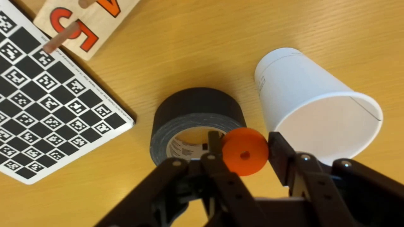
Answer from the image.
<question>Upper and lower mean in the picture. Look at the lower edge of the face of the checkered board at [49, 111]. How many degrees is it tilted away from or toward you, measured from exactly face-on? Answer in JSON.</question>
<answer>{"direction": "away", "degrees": 39}</answer>
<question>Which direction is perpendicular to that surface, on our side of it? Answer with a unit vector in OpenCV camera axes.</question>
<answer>[0.12, 0.60, -0.79]</answer>
